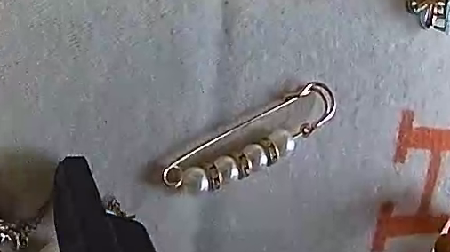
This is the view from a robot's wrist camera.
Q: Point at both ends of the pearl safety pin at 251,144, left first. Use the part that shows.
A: 166,188 and 334,95
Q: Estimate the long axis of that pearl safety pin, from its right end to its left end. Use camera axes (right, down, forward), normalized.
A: x=-0.82, y=0.40, z=-0.41
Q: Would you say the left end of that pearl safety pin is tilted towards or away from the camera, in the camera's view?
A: towards the camera
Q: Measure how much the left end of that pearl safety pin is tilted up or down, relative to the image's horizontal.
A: 29° down
